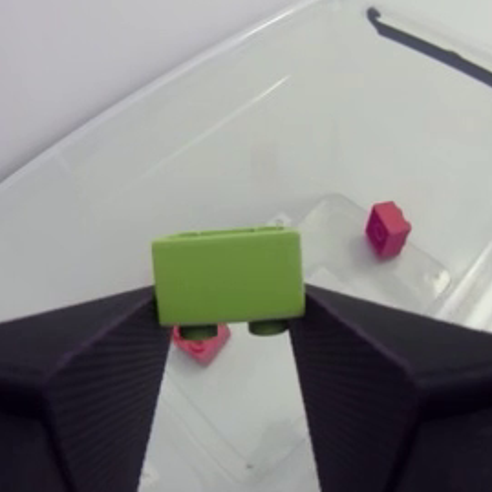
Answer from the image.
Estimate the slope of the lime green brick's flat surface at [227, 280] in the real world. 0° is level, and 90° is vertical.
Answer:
41 degrees
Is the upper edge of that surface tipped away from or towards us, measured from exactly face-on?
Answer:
Towards
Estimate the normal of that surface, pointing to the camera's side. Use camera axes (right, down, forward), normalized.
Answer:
x=0.03, y=0.14, z=-0.99
